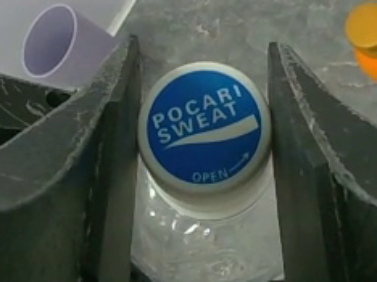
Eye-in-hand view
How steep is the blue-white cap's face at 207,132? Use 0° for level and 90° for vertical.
35°
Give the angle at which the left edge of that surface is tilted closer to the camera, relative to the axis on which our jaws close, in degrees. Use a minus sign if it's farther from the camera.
0
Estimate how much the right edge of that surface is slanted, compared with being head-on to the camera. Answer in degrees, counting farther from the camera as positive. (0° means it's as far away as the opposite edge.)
-1
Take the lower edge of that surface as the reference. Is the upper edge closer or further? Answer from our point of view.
Further
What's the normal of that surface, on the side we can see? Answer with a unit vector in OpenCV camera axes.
(-0.05, -0.18, -0.98)
